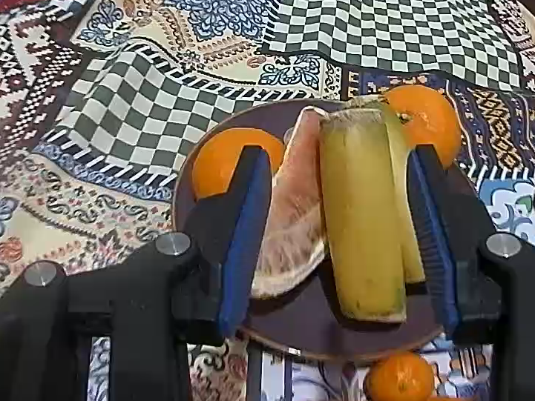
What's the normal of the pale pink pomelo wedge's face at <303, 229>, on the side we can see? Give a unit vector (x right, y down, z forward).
(0.55, -0.03, -0.84)
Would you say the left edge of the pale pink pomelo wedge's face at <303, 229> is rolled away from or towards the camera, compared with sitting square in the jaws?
Towards the camera.
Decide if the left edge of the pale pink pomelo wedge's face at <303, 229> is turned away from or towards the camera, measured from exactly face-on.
Towards the camera.
